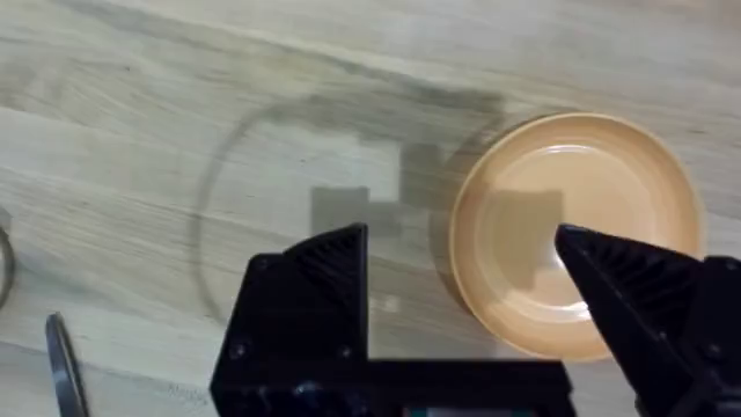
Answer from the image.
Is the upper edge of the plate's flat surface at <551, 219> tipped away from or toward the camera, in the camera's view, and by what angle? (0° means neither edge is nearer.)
toward by 4°
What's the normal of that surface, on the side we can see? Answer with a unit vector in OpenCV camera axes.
(-0.04, 0.04, -1.00)
